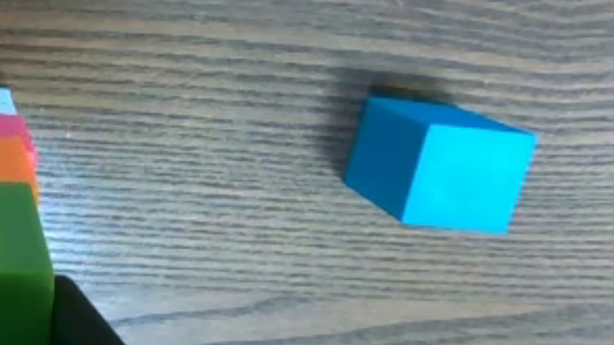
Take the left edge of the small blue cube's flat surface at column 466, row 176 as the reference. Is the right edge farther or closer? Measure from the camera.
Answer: farther
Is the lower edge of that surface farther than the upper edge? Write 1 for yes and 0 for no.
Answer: 1
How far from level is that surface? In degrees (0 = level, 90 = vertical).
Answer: 2 degrees
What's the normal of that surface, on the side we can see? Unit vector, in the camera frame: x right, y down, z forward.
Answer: x=0.42, y=0.31, z=-0.85
